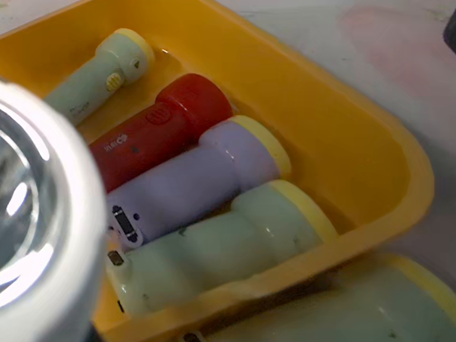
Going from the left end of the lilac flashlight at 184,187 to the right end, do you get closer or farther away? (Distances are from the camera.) farther away
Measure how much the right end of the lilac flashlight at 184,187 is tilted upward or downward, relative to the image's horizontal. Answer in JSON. {"direction": "up", "degrees": 30}
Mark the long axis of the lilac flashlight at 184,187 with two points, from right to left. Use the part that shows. 273,136 and 105,232
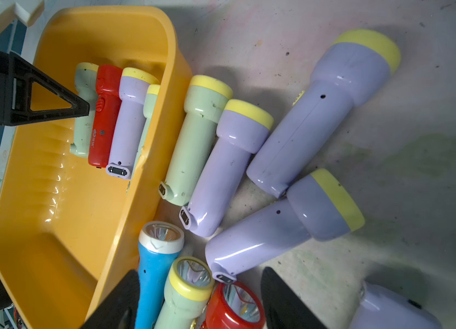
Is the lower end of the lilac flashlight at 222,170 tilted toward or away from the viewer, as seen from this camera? away
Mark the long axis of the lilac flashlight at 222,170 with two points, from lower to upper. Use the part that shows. 193,233 and 253,104
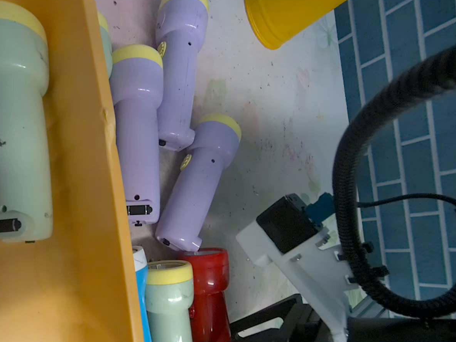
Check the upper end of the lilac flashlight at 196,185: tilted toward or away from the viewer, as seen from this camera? away
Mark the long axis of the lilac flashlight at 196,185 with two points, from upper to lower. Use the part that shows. 227,116 and 169,247
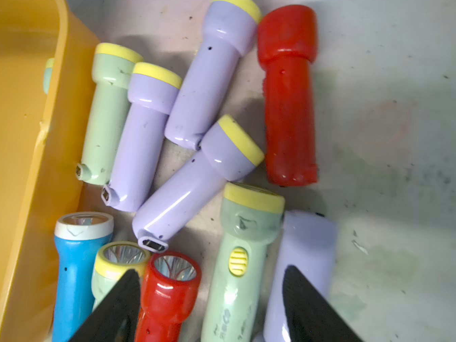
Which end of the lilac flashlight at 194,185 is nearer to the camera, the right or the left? right
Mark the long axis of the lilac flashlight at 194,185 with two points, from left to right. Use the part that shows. 136,240 and 247,134
